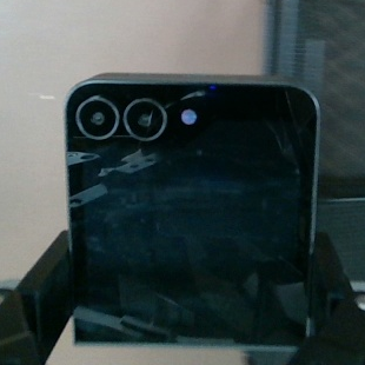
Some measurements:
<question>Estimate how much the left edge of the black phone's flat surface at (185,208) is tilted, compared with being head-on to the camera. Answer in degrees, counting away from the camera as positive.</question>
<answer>5</answer>
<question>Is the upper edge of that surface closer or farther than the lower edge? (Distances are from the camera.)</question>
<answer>closer</answer>
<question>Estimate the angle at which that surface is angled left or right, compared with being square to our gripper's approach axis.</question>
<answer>0°</answer>
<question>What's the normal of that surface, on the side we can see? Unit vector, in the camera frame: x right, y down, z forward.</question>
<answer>(-0.09, 0.30, -0.95)</answer>
